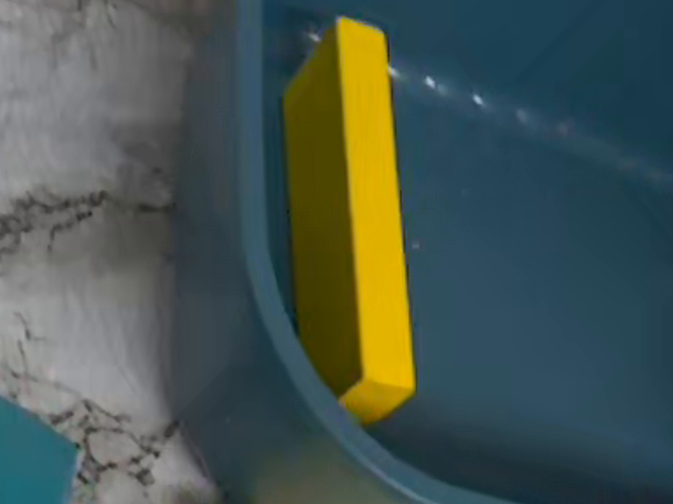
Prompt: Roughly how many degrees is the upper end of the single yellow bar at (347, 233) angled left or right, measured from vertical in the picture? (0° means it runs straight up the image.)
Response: Left by 5°

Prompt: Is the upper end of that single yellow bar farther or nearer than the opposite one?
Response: Farther

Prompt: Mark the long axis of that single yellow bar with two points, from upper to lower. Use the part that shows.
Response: (328, 23) and (364, 424)

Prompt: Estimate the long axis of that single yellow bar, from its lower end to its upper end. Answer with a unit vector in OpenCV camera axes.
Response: (-0.09, -0.84, 0.54)

